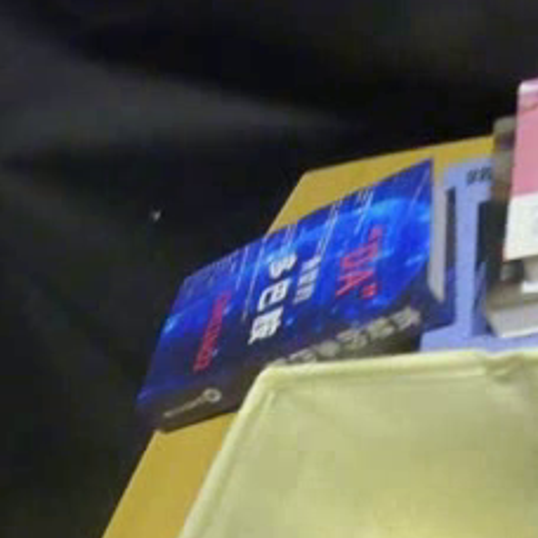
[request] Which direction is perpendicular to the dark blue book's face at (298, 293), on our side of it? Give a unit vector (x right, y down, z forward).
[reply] [-0.66, -0.61, -0.43]
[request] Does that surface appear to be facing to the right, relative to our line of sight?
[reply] no
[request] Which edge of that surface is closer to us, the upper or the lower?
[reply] the lower edge
